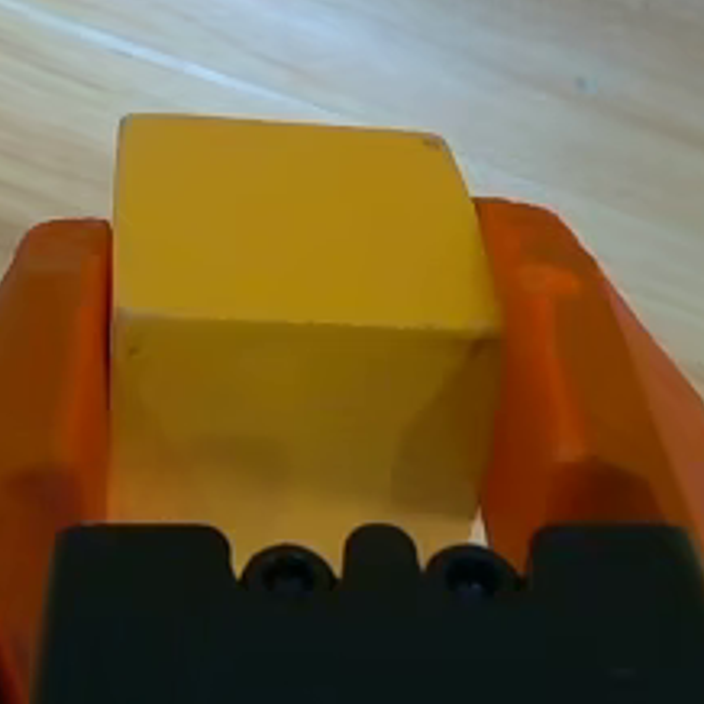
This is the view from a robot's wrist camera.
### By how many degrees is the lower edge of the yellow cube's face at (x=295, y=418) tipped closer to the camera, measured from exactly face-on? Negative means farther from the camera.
-40

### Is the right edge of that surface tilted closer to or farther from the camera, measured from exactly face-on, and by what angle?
Farther from the camera by 5°.

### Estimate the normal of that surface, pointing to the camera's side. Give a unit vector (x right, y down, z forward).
[0.10, 0.61, -0.79]

